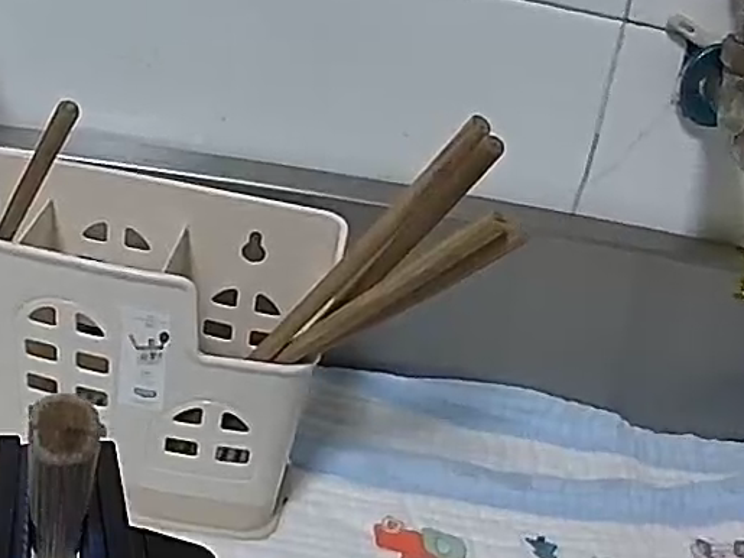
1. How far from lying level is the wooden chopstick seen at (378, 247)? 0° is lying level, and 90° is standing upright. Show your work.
Ends: right (498, 132); left (253, 358)
Axis, left to right (right, down, forward): (0.58, -0.49, -0.65)
Up: (0.20, -0.81, -0.55)
Result: 61 deg
